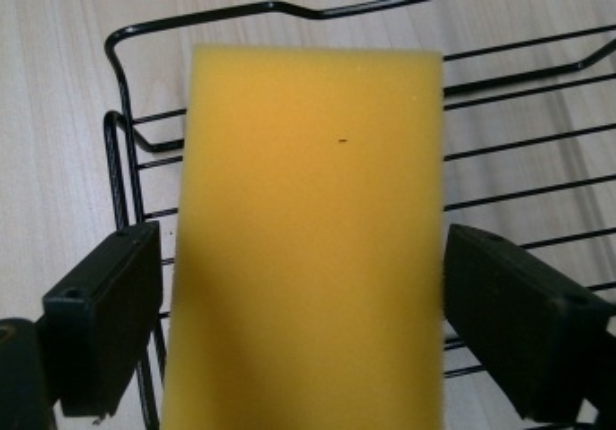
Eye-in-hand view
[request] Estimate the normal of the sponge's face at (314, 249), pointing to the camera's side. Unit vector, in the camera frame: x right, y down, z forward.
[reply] [0.09, -0.14, -0.99]
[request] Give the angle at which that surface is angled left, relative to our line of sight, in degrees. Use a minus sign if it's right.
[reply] -6
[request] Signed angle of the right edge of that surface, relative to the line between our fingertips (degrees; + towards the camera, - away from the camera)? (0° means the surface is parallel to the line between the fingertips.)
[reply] 2
